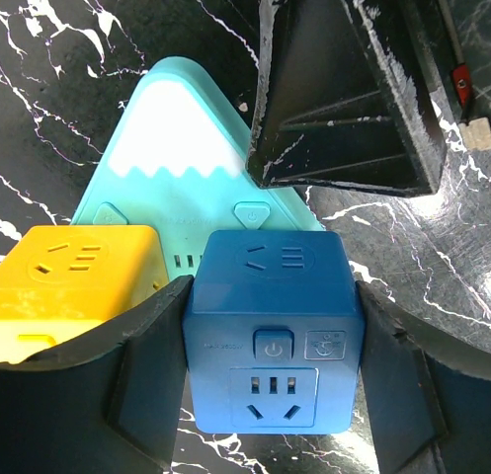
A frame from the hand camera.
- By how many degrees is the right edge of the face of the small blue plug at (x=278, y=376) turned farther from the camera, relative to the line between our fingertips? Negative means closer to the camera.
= 1
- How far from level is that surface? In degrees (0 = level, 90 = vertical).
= 1°
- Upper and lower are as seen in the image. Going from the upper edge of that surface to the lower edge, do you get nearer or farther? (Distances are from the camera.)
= farther
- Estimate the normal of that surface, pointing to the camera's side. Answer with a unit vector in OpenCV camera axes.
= (-0.06, 0.40, -0.92)
